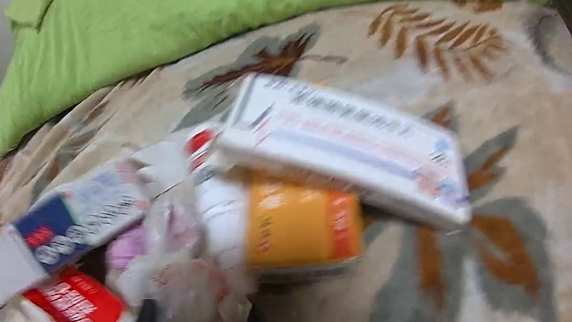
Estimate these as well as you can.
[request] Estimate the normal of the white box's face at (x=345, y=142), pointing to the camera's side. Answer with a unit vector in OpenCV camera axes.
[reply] (0.14, -0.55, -0.82)
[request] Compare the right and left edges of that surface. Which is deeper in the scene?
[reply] The right edge.
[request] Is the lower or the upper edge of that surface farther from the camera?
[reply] The upper edge.
